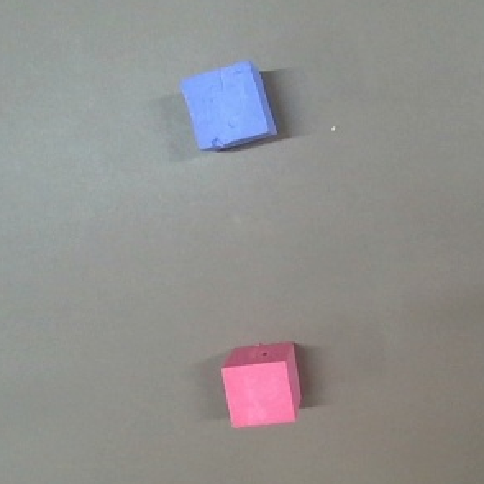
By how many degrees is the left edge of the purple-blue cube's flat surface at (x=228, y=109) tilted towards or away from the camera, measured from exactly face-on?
Away from the camera by 11 deg.
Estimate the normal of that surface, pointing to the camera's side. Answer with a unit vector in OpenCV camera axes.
x=-0.17, y=0.12, z=-0.98
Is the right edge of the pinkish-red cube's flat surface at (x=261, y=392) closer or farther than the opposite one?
Closer.
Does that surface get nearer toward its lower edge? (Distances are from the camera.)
Nope.
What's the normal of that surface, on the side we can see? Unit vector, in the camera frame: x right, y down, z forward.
x=-0.20, y=0.12, z=-0.97
